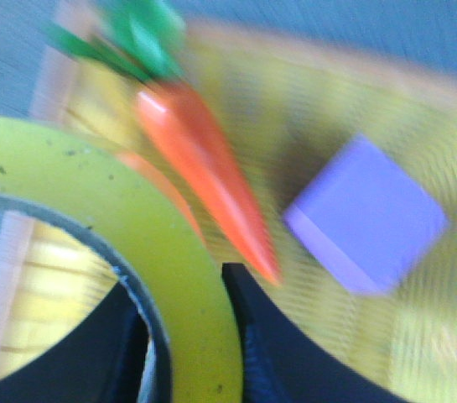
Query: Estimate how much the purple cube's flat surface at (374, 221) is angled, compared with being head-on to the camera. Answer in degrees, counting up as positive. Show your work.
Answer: Normal (right, down, forward): [0.07, -0.16, -0.99]
Result: 7
